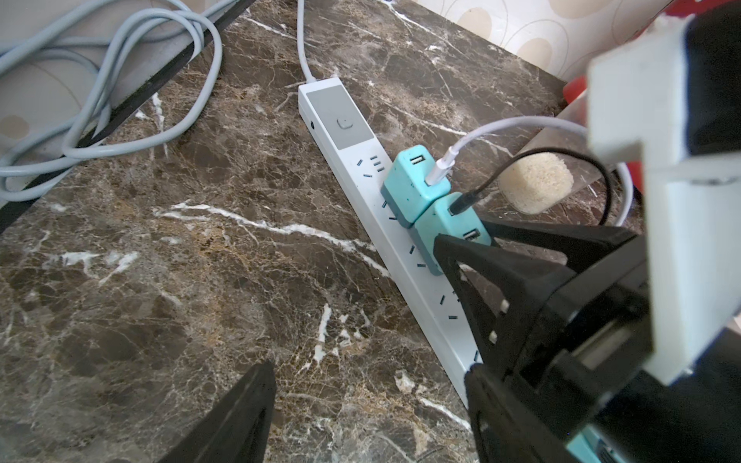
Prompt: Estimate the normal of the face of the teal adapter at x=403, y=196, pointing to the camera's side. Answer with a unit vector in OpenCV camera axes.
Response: x=-0.81, y=0.39, z=-0.43

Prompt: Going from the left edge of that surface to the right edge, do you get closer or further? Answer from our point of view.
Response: closer

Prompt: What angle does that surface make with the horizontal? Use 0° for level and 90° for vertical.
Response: 88 deg

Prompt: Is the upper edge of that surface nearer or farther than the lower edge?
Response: nearer

